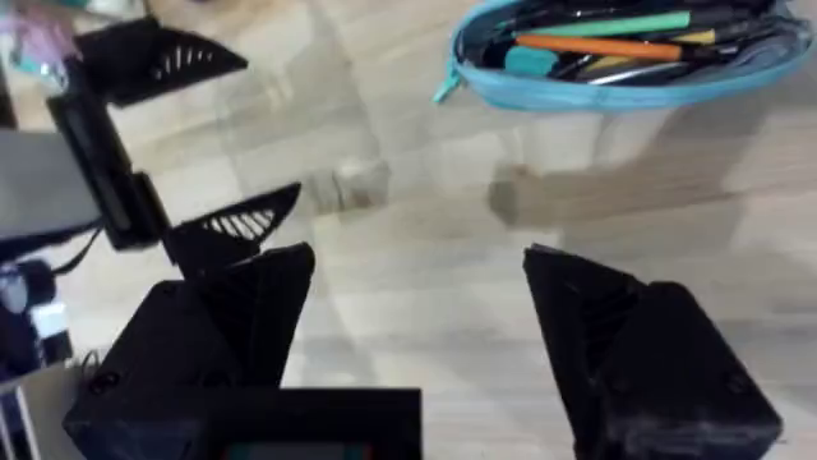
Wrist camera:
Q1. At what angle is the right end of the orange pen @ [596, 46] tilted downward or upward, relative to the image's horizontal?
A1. 5 degrees down.

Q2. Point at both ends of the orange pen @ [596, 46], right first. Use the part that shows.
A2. [686, 54] and [516, 39]

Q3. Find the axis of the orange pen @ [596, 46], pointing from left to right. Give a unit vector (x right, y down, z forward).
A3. (0.92, 0.22, -0.34)

